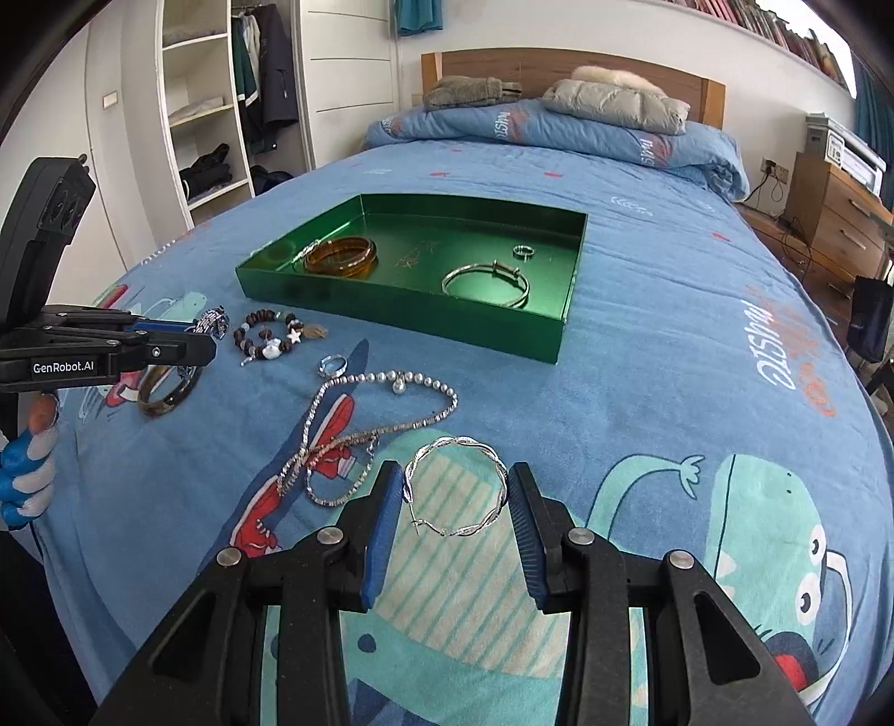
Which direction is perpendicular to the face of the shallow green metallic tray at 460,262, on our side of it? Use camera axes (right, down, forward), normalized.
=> x=-0.05, y=-0.71, z=-0.70
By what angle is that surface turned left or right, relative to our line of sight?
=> Left by 3°
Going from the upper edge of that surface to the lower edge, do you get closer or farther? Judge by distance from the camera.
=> Closer
